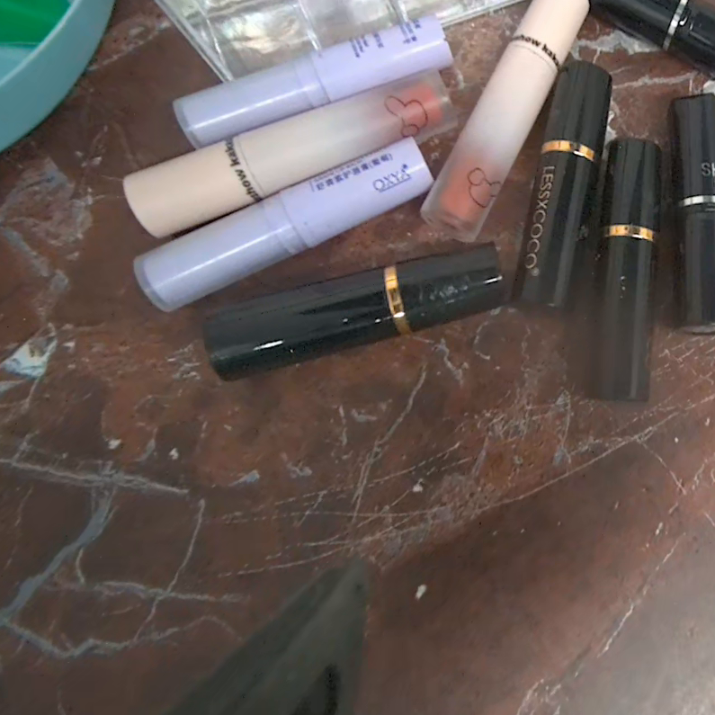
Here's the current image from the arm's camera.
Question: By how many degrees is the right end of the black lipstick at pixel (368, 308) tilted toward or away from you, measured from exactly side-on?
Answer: Toward me by 12 degrees.

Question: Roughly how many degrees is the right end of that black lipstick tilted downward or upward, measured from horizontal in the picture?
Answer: Upward by 15 degrees.

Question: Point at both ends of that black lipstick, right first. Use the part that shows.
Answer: (502, 273) and (206, 350)

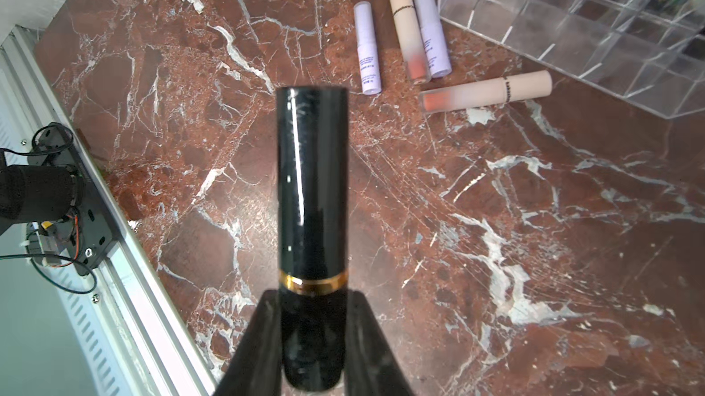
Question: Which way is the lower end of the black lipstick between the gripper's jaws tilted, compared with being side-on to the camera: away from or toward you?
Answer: Away from me.

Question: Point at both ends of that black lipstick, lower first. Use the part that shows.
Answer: (311, 392) and (314, 85)

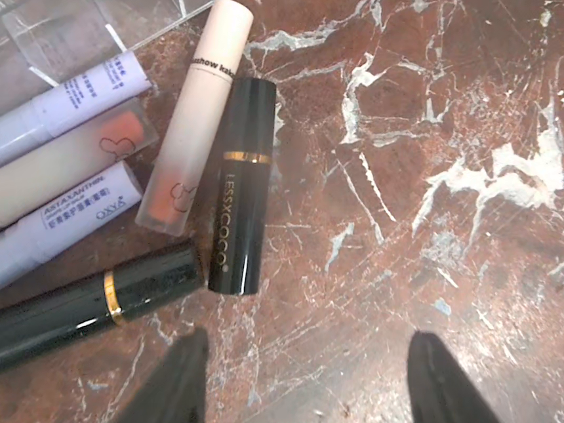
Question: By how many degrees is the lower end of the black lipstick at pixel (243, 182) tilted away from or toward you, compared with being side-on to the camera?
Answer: Toward me by 4 degrees.

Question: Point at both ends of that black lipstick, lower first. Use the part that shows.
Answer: (234, 294) and (251, 78)

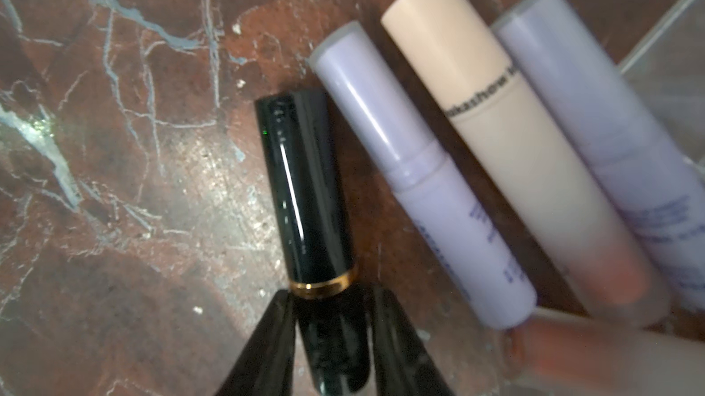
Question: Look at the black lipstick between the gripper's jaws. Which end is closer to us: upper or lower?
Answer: The upper end.

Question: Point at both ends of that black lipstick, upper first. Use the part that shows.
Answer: (283, 93) and (347, 394)

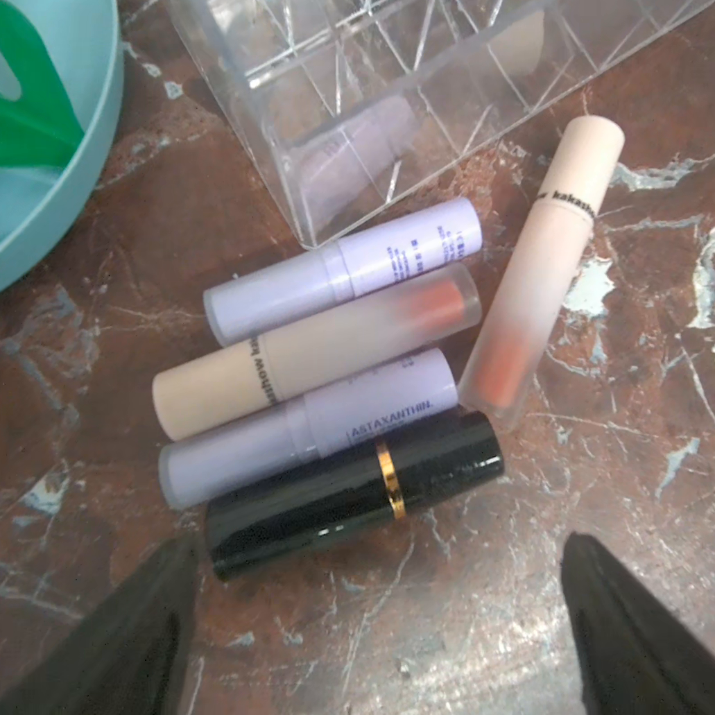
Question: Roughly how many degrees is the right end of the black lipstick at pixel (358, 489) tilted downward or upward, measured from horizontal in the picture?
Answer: Upward by 21 degrees.

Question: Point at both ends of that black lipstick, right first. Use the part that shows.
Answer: (496, 436) and (206, 546)

